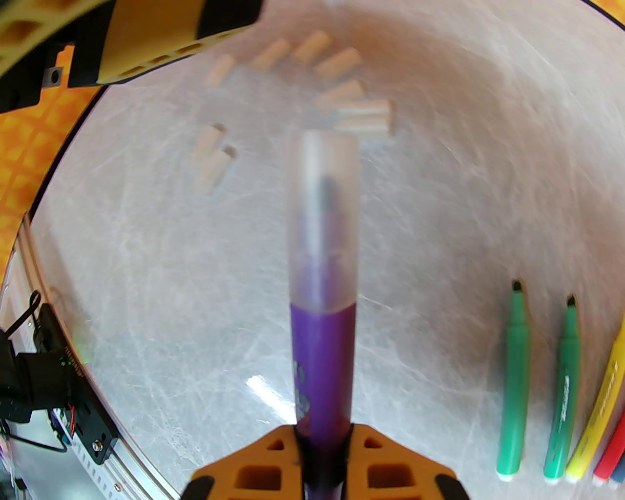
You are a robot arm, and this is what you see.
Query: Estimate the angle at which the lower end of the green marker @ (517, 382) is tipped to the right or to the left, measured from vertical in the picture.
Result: 3 deg to the left
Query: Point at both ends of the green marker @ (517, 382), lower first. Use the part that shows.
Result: (504, 481) and (515, 280)
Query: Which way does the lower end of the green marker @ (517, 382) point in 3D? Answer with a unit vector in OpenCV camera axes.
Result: (-0.01, 0.97, -0.25)
